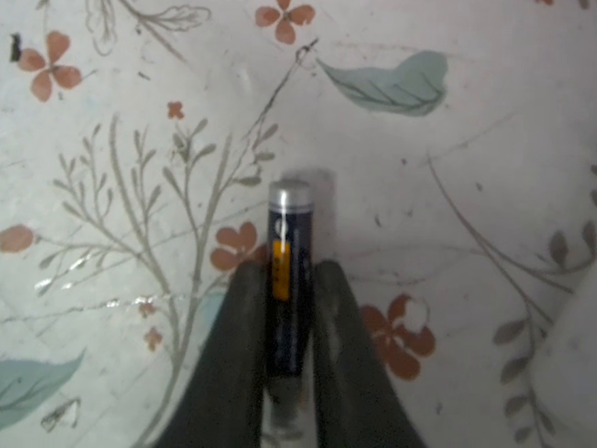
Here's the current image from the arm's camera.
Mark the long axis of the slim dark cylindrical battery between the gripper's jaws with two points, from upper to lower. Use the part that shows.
[289, 178] and [290, 377]

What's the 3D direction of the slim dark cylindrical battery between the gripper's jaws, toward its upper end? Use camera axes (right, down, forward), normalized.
x=-0.01, y=-0.98, z=-0.21

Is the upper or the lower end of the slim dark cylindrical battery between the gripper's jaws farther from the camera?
the lower end

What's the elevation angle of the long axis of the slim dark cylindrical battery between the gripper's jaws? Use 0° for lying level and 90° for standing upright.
4 degrees

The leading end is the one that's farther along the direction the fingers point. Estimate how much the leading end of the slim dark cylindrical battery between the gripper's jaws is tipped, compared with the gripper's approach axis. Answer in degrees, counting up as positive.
54

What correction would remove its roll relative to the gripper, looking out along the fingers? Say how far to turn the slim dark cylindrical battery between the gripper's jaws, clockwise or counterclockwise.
0 degrees

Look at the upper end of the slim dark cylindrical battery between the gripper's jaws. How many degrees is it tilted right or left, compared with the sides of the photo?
0 degrees

